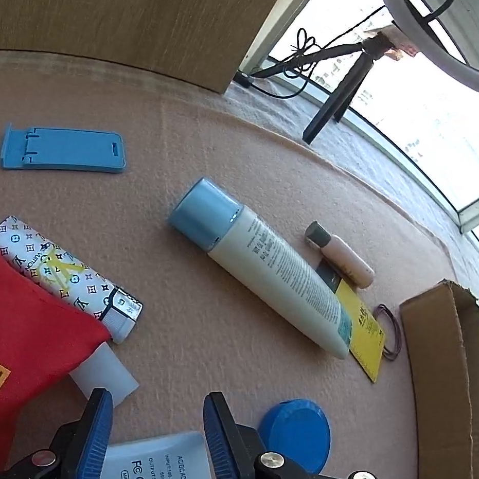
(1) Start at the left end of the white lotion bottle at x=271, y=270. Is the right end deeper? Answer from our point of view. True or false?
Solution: True
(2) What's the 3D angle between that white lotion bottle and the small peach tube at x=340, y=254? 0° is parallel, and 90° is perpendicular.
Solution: 6°
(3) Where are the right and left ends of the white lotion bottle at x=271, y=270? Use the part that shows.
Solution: x=351, y=351 and x=183, y=196
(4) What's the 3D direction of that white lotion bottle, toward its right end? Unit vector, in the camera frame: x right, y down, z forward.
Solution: [0.75, 0.64, 0.17]
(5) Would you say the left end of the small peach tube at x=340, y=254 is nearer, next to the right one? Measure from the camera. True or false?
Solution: True
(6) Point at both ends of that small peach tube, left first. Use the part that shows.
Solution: x=307, y=227 and x=370, y=284
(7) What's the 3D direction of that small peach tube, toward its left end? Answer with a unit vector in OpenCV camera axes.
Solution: [-0.81, -0.57, -0.12]
